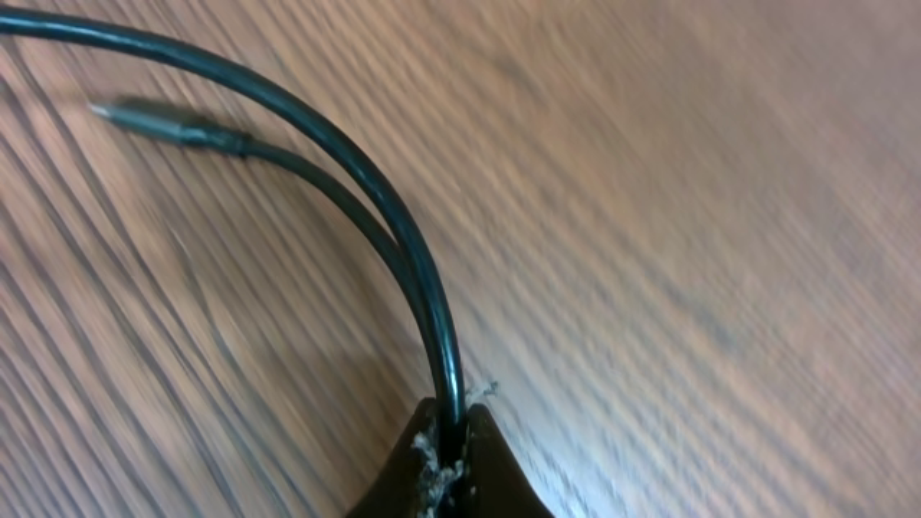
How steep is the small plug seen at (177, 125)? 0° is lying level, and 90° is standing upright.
7 degrees
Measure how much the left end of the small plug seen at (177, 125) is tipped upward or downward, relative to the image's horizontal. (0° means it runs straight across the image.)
upward by 14 degrees
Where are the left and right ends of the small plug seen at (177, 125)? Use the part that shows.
(91, 103) and (250, 144)
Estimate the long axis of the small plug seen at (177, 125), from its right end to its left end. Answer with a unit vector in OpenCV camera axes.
x=-0.97, y=-0.25, z=0.00
